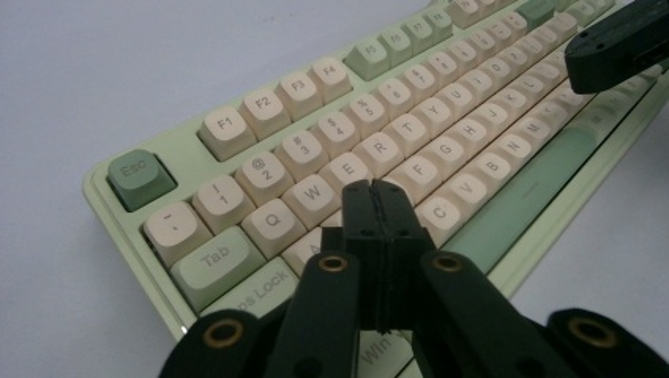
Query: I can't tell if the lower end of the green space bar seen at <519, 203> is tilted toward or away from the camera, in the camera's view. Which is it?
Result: Toward.
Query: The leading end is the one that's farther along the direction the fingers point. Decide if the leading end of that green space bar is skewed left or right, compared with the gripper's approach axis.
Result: Right.
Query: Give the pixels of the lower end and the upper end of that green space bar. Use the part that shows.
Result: <460, 265> and <585, 131>
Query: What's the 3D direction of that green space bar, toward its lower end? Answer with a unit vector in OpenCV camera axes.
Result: x=-0.74, y=0.53, z=-0.41
